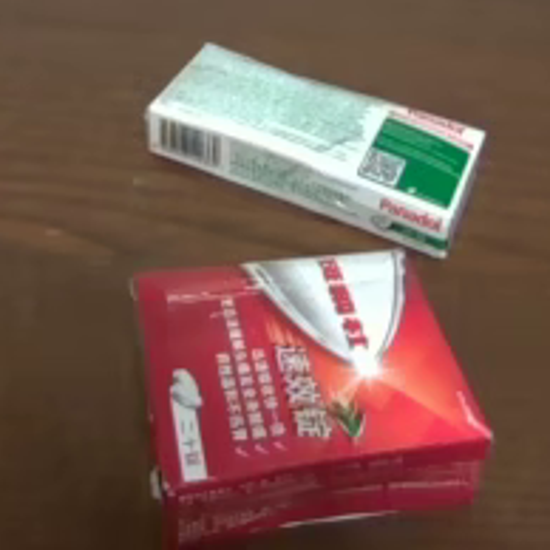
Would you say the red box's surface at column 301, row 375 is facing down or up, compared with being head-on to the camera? up
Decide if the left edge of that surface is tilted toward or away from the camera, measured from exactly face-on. toward
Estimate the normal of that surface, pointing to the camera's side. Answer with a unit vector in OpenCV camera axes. x=0.10, y=-0.65, z=-0.75
